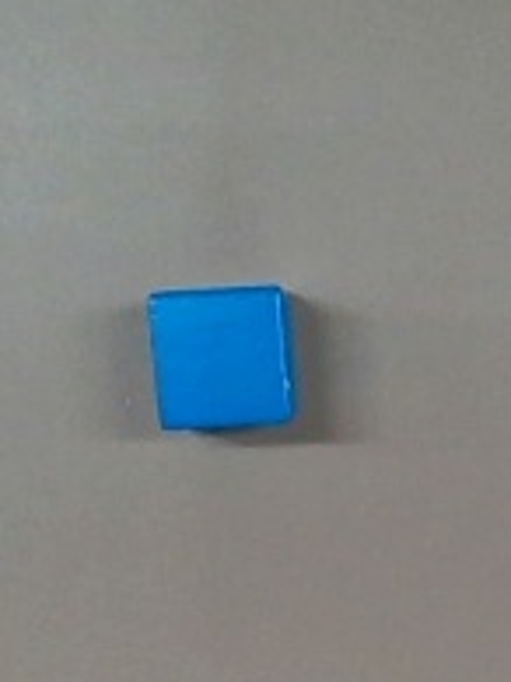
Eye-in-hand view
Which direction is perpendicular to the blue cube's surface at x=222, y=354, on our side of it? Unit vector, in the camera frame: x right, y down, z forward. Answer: x=-0.13, y=0.02, z=-0.99
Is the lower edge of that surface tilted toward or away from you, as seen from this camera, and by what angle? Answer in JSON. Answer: {"direction": "away", "degrees": 2}
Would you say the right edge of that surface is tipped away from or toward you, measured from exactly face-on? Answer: Toward.
